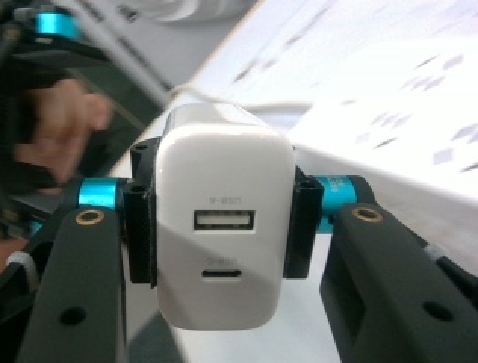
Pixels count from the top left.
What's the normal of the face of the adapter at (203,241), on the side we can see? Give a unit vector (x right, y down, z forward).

[0.15, 0.31, -0.94]

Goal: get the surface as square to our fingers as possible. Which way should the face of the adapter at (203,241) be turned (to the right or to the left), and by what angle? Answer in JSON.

{"turn": "right", "degrees": 1}

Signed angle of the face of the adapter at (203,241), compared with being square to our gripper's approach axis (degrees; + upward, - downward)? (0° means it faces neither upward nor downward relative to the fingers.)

0

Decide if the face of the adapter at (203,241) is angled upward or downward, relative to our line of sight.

Down.

